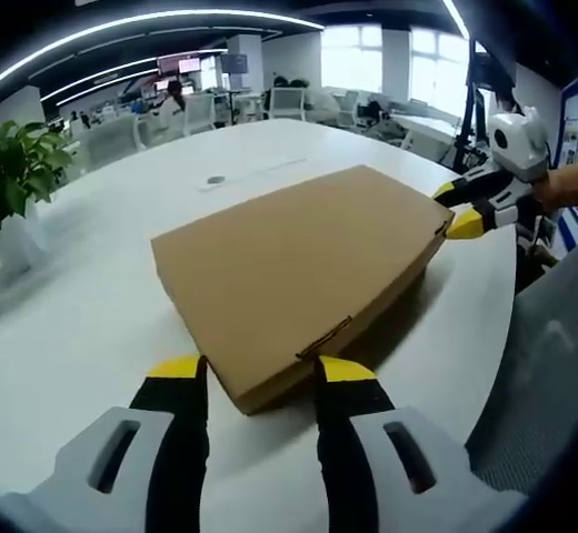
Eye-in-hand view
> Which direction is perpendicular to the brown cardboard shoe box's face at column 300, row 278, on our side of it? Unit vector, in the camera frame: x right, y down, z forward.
(0.02, -0.70, -0.71)
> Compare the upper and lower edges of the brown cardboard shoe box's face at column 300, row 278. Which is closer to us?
Lower
